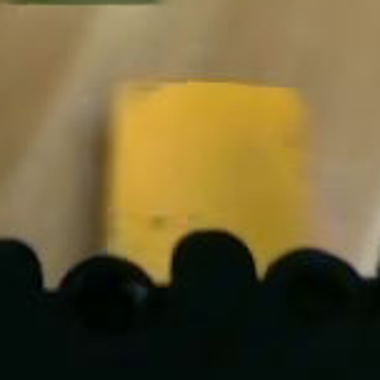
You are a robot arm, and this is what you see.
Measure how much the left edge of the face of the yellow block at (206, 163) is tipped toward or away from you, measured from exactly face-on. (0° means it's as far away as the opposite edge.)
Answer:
3° toward me
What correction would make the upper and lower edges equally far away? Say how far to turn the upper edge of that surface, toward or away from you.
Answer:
turn it 20° toward me
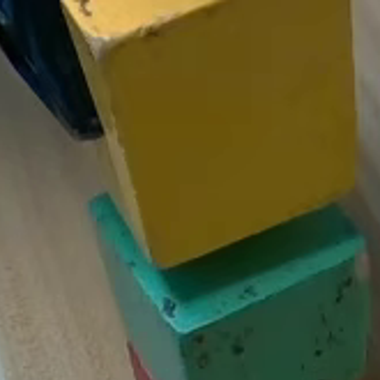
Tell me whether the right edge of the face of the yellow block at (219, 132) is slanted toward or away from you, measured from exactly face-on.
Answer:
away from me
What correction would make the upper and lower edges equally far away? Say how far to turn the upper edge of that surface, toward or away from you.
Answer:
turn it 26° away from me
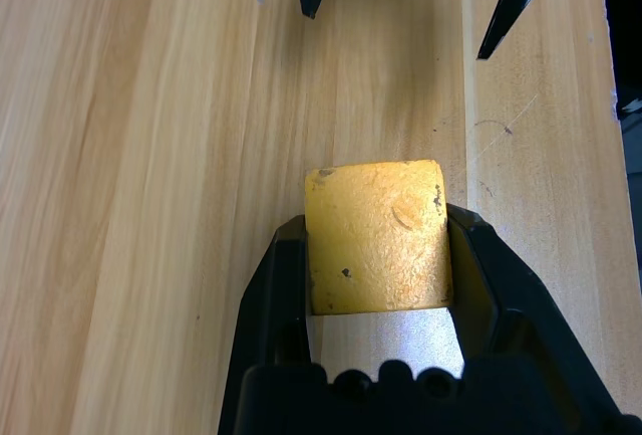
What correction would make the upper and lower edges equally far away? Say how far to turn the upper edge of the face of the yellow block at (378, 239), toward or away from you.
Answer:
turn it 8° toward me
